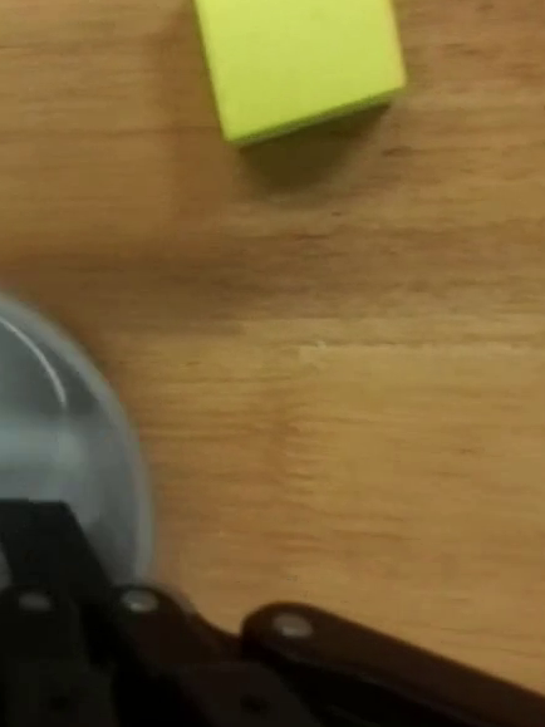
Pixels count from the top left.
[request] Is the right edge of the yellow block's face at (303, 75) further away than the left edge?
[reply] Yes.
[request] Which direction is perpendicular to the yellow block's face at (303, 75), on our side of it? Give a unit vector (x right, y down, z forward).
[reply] [0.13, 0.17, -0.98]
